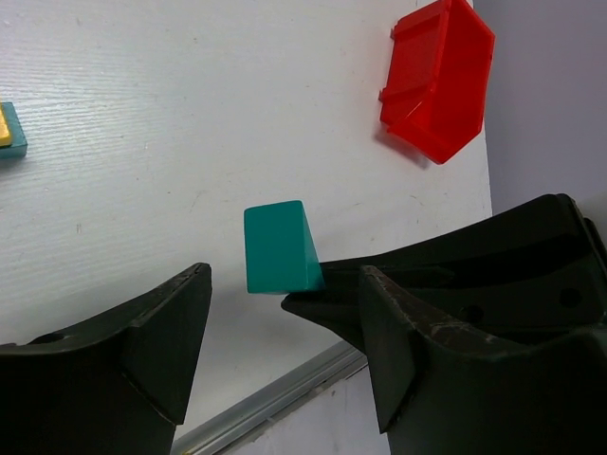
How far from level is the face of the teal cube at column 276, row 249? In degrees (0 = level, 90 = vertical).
54°

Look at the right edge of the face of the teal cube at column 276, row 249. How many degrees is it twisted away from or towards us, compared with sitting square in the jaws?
15° towards

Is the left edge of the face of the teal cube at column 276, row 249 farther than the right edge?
yes

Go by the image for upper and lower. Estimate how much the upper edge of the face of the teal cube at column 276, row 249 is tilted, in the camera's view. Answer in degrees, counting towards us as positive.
-2

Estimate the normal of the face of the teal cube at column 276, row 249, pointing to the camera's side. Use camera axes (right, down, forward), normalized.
(-0.25, -0.09, -0.96)

